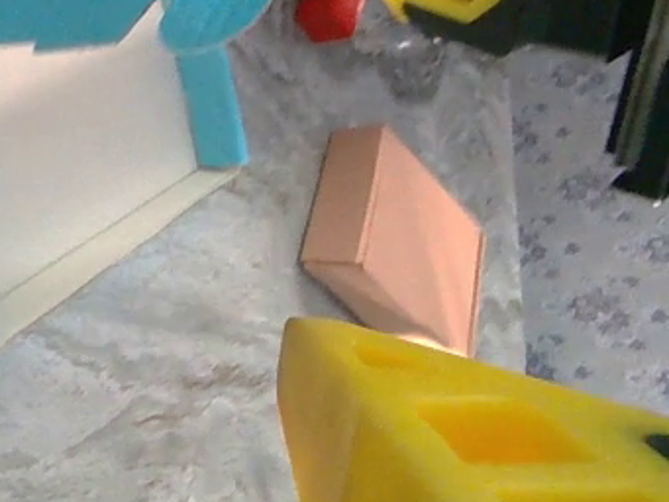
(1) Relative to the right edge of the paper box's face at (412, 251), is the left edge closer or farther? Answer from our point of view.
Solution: closer
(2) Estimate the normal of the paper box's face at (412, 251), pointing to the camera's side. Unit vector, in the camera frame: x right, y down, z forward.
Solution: x=0.85, y=0.00, z=-0.53
